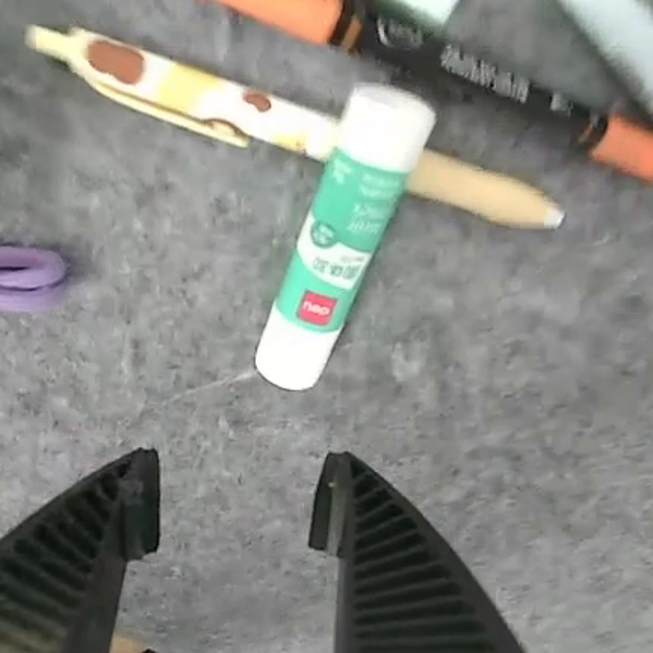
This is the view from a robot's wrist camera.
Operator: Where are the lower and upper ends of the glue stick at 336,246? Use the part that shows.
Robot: 279,386 and 401,90
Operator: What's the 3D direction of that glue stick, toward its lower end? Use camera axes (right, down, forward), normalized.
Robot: [-0.35, 0.83, 0.43]
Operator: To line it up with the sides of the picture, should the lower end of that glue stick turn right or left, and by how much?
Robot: Turn it 22° right
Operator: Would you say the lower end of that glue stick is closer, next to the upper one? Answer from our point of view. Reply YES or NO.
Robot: NO
